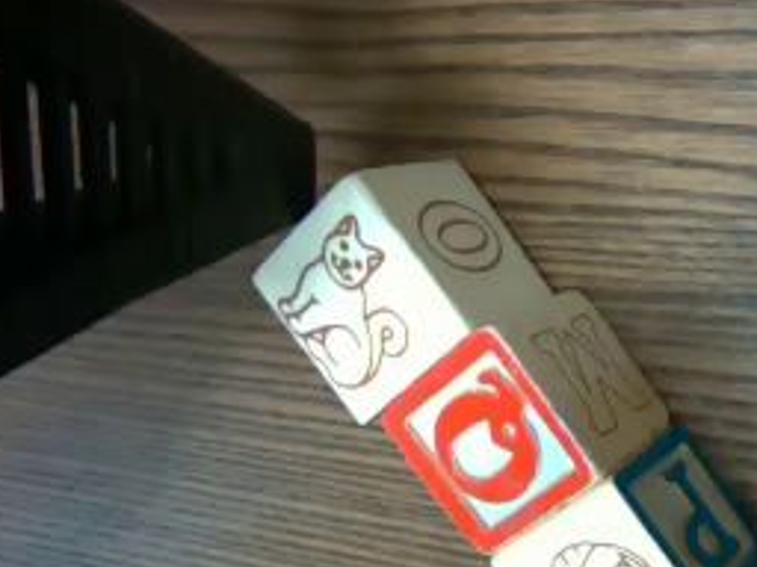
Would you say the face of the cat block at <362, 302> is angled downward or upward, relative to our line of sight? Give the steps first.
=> Normal (right, down, forward): [-0.60, 0.20, -0.78]
Result: Down
